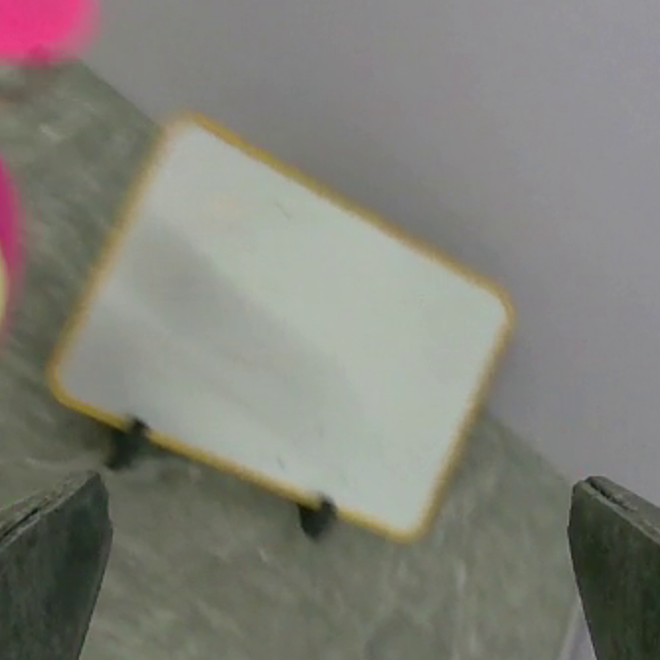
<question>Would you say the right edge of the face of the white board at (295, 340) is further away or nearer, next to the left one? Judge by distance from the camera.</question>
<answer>Further away.</answer>
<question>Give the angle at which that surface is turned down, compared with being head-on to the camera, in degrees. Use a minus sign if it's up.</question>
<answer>1</answer>
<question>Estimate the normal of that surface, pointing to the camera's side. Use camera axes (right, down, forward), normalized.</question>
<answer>x=0.33, y=0.01, z=-0.94</answer>
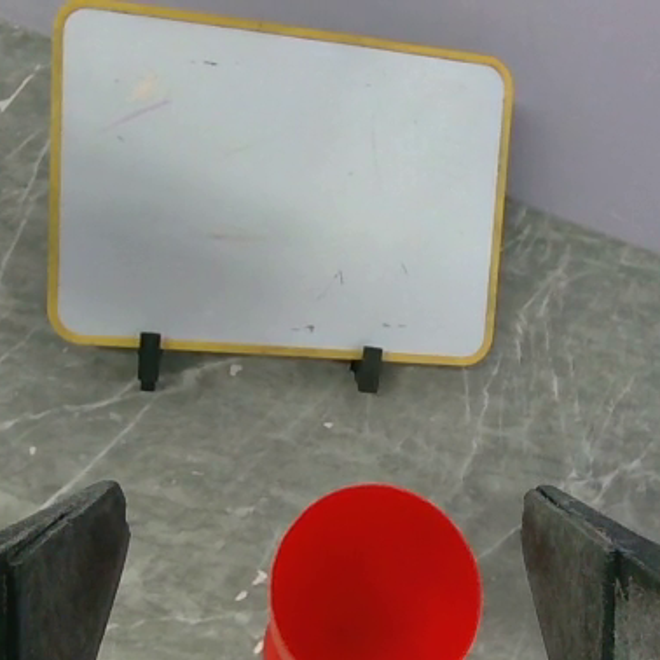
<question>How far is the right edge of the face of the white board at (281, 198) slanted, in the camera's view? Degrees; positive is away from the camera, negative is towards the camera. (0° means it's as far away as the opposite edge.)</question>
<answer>5</answer>
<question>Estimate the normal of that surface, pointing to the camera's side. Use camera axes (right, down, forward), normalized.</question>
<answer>x=0.15, y=0.01, z=-0.99</answer>
